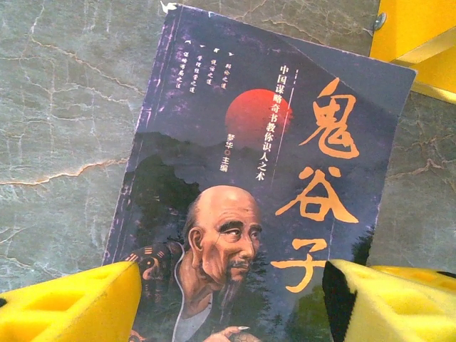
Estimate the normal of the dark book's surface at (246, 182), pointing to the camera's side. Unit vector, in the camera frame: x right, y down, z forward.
[0.15, -0.01, -0.99]
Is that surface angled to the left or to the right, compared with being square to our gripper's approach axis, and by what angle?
10 deg right
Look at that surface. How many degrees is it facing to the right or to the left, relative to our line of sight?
12 deg right
